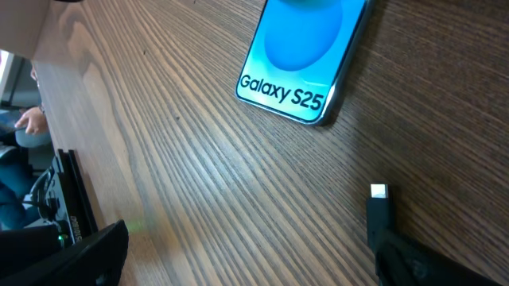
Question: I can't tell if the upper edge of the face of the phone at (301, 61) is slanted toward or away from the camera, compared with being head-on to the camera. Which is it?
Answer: Away

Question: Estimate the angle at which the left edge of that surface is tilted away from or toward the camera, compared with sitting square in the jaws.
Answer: Away by 37 degrees

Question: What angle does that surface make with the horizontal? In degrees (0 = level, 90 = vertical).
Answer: 1 degree

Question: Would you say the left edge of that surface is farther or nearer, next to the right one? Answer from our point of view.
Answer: Farther

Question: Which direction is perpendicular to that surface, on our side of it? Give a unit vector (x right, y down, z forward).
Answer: x=-0.59, y=-0.12, z=-0.80

